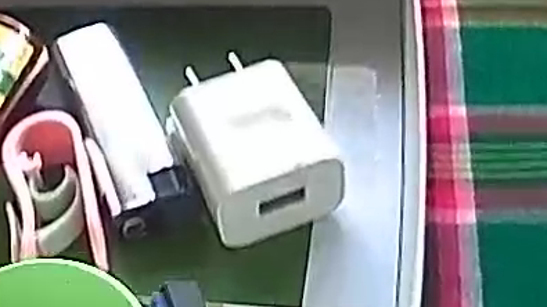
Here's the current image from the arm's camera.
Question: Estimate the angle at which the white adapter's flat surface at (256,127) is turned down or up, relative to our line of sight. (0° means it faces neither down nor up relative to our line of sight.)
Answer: 45 deg up

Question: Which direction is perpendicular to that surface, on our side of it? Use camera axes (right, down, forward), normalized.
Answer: [-0.06, -0.68, -0.73]

